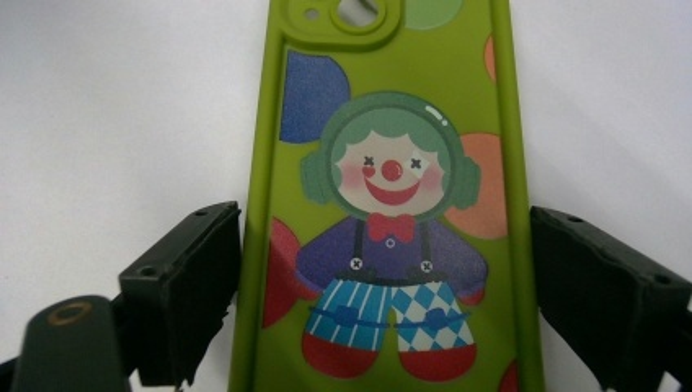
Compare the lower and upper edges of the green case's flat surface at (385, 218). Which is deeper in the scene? the upper edge
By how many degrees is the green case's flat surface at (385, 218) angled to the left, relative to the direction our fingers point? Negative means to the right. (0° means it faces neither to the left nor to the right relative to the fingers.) 1
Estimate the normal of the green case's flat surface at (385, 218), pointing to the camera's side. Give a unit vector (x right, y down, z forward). x=0.00, y=-0.24, z=-0.97
